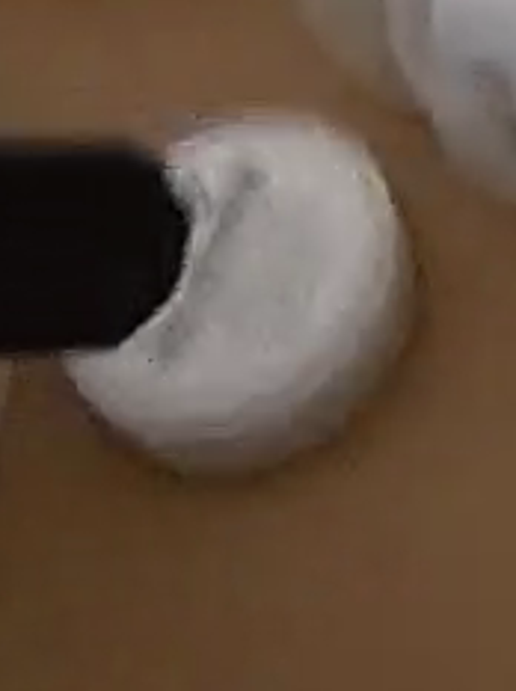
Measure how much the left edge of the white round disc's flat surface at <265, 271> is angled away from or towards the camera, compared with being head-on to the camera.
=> Away by 23°.
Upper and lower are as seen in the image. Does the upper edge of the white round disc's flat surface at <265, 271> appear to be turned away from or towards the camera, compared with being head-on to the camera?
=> Away.
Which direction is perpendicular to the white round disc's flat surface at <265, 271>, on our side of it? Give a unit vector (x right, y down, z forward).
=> [-0.34, -0.51, -0.79]
